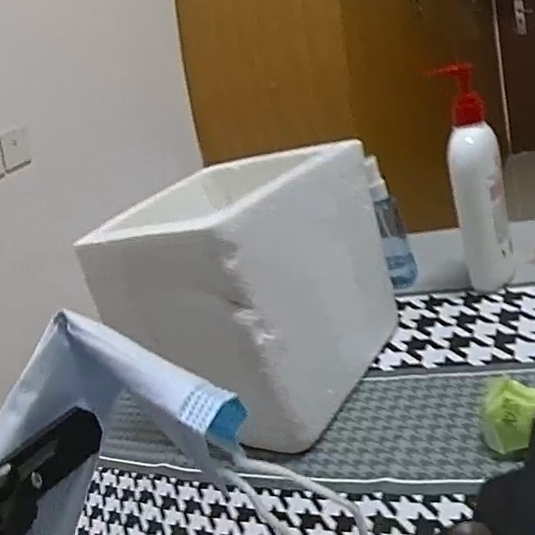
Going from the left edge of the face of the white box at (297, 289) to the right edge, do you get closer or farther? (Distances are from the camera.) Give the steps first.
Normal (right, down, forward): [0.75, -0.03, -0.66]
Result: Farther.
